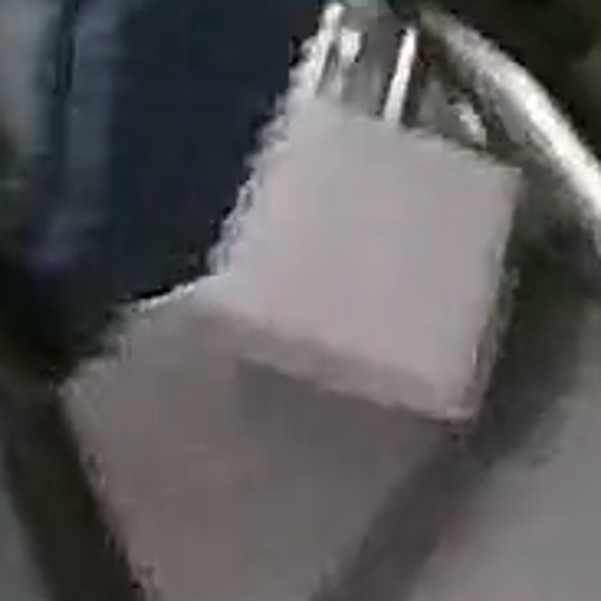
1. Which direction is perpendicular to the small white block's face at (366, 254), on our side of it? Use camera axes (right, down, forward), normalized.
(0.06, 0.00, -1.00)
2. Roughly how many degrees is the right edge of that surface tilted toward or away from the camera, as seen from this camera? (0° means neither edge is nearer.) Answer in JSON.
{"direction": "away", "degrees": 5}
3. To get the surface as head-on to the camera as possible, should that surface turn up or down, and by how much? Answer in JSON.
{"turn": "down", "degrees": 1}
